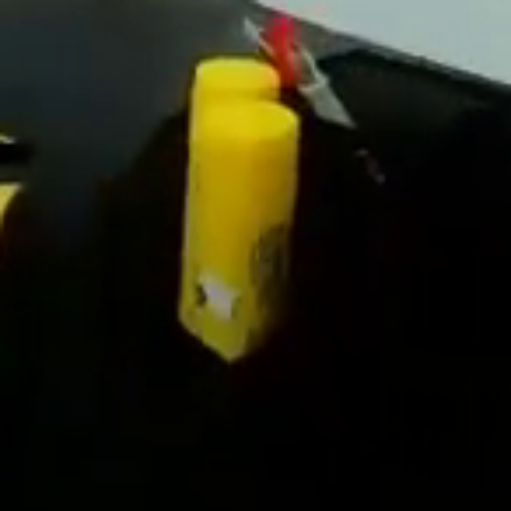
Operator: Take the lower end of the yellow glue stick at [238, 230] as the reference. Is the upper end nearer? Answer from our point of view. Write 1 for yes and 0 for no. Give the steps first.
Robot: Ends: upper [253, 100]; lower [223, 358]
Axis, lower to upper (right, down, forward): [0.11, -0.83, -0.54]
Result: 1
